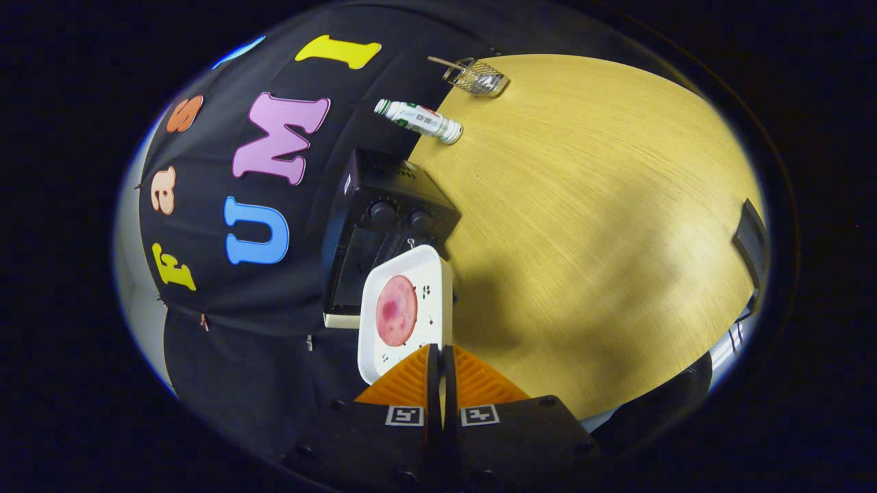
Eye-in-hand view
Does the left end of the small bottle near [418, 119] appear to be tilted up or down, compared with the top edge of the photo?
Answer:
up
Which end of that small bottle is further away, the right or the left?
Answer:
the right end
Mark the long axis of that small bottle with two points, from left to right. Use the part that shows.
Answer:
[376, 105] and [460, 136]
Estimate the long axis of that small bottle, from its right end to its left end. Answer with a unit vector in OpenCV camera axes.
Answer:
x=-0.85, y=-0.19, z=-0.49
